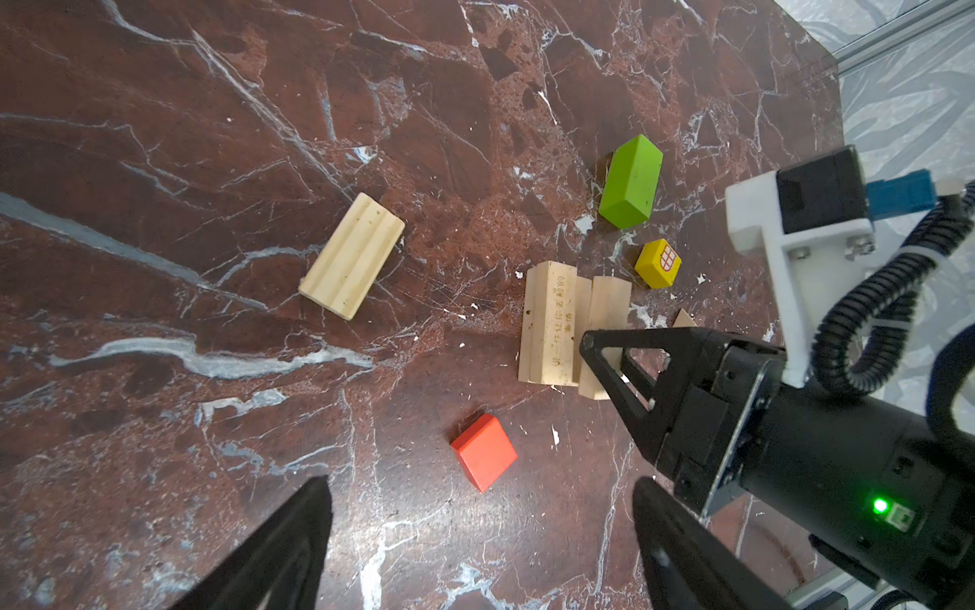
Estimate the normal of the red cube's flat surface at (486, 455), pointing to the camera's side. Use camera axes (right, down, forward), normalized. x=0.46, y=-0.09, z=-0.89
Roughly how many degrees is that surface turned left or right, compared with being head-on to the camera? 28° right
